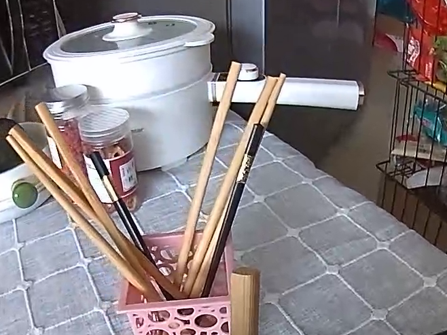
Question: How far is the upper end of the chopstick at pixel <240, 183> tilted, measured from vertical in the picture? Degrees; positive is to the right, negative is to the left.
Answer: 20

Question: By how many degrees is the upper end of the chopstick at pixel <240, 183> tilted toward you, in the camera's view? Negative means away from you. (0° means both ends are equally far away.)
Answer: 8

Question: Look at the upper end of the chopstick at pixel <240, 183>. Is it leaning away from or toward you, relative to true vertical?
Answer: away from me

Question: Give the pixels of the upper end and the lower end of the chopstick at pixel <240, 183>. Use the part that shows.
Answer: <280, 73> and <200, 295>

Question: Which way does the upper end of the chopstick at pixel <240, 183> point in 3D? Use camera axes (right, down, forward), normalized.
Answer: x=0.33, y=-0.94, z=-0.10

